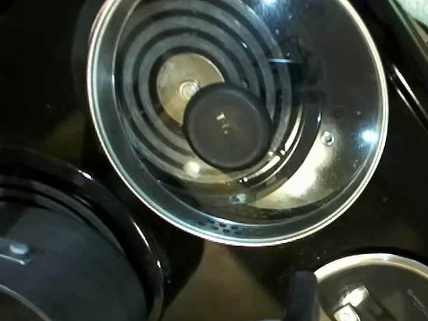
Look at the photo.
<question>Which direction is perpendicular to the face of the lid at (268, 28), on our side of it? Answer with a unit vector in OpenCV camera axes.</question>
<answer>x=-0.20, y=0.34, z=-0.92</answer>
